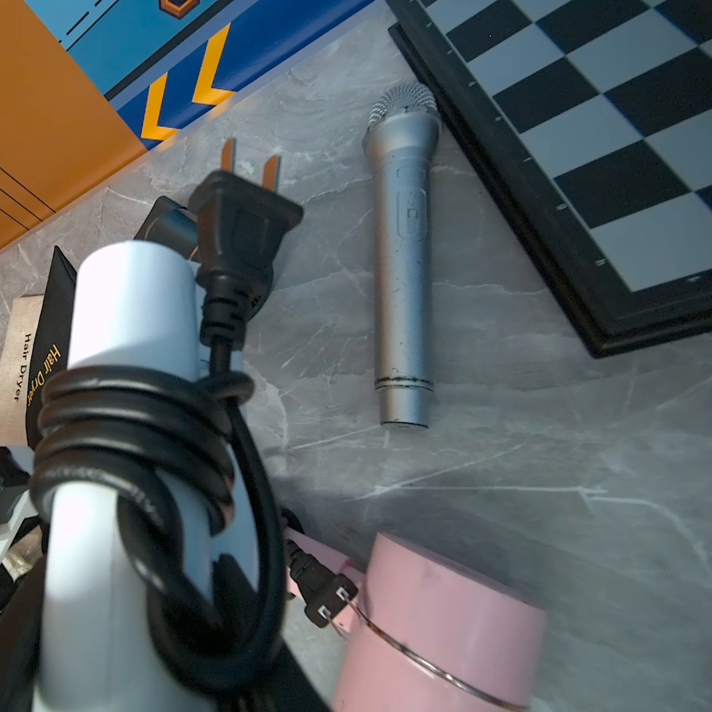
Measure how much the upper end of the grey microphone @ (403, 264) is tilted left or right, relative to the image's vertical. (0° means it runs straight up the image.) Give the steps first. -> Ends: upper (399, 85); lower (407, 426)
Result: 1° left
